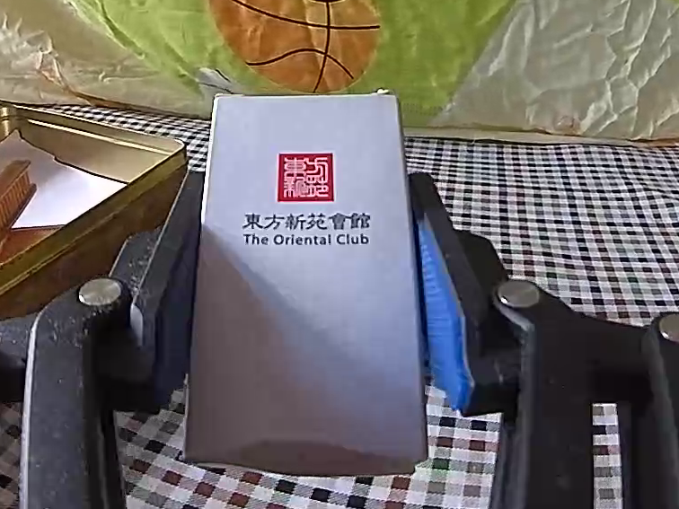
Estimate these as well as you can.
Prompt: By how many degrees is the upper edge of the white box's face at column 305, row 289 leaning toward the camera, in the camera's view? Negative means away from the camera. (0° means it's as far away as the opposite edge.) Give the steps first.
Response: Normal (right, down, forward): (0.01, -0.32, -0.95)
Result: -15

